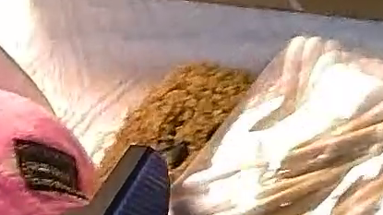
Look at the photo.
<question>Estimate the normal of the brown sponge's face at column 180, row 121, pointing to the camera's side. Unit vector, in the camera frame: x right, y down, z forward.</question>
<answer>(-0.36, -0.50, -0.79)</answer>
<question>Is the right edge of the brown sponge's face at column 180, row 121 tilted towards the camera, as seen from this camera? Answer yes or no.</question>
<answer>Yes.</answer>
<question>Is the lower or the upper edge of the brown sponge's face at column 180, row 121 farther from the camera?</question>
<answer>Upper.</answer>
